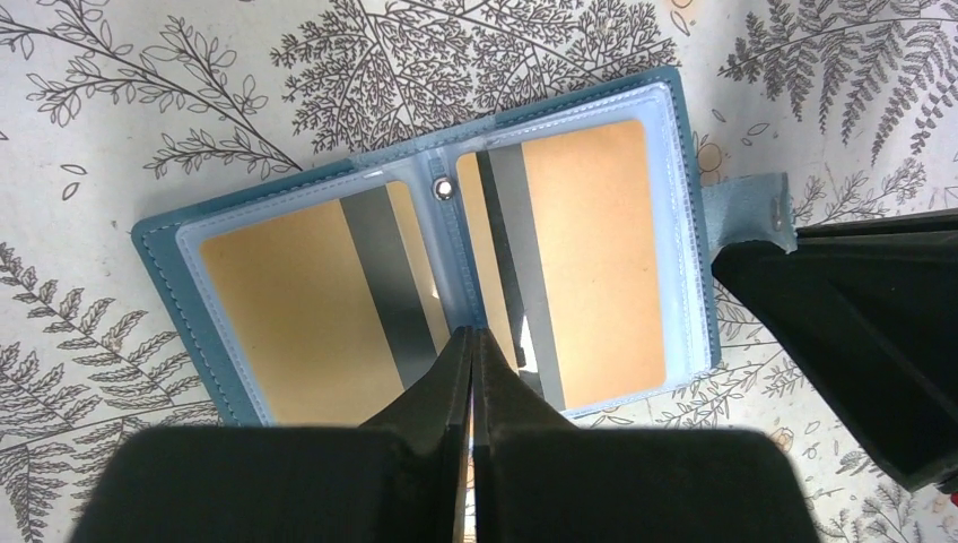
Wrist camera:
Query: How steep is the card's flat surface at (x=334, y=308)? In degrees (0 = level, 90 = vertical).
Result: 2 degrees
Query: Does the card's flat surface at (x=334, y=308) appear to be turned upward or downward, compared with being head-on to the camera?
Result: down
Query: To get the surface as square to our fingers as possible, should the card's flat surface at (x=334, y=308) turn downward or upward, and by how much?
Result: turn it 34 degrees down
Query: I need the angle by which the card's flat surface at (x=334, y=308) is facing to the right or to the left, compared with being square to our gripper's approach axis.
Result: 18 degrees right
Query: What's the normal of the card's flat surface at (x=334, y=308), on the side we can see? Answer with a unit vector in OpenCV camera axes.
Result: x=0.25, y=0.25, z=-0.93
